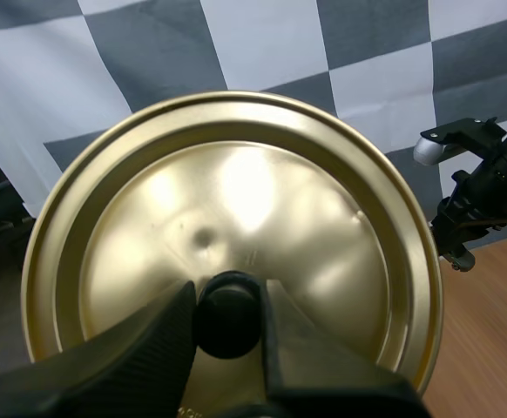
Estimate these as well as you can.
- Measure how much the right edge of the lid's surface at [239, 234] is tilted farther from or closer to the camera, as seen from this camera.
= Closer by 6°.
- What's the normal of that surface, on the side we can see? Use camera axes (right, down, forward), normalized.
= x=-0.06, y=-0.06, z=-1.00
